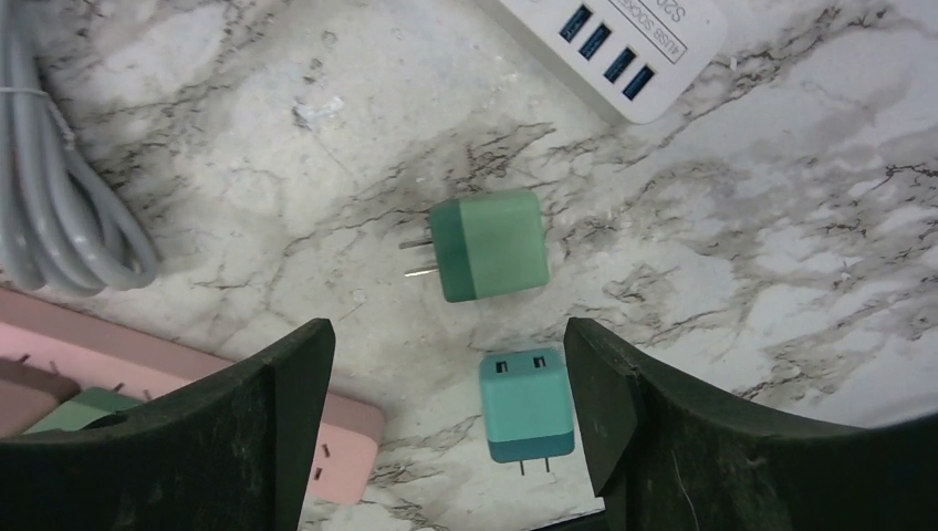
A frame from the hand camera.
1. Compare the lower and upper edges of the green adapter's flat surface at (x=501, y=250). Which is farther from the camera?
lower
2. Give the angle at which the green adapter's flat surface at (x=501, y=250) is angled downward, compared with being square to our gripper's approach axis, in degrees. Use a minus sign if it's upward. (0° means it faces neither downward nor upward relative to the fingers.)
-36
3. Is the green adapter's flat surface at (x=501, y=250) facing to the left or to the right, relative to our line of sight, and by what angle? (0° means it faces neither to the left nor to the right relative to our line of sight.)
right by 7 degrees
